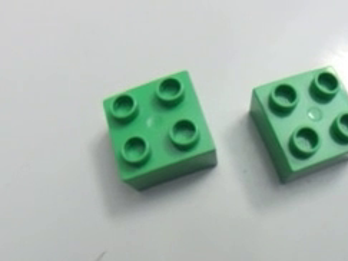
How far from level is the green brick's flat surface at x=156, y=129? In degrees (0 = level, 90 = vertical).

2 degrees

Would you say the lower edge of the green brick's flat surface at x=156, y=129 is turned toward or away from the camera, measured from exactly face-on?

toward

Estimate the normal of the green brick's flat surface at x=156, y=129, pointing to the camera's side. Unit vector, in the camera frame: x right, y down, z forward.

[-0.13, -0.34, -0.93]

